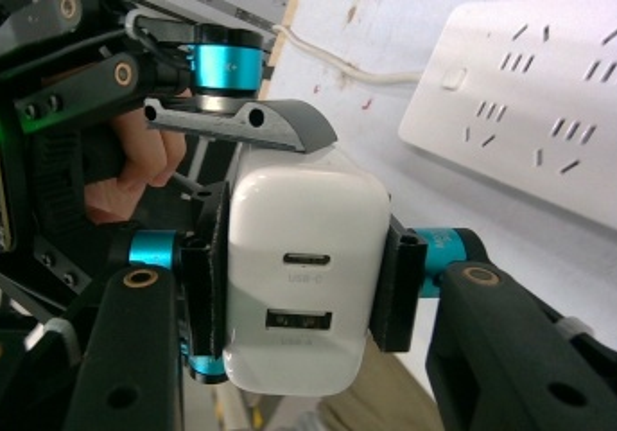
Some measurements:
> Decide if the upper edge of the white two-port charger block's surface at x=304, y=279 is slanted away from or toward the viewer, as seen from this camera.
Toward
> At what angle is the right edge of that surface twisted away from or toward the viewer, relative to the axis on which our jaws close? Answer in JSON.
{"direction": "toward", "degrees": 1}
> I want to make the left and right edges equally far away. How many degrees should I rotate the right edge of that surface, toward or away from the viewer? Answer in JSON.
{"turn": "toward", "degrees": 8}
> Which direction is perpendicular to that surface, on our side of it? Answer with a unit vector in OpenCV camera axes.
(0.13, 0.28, -0.95)
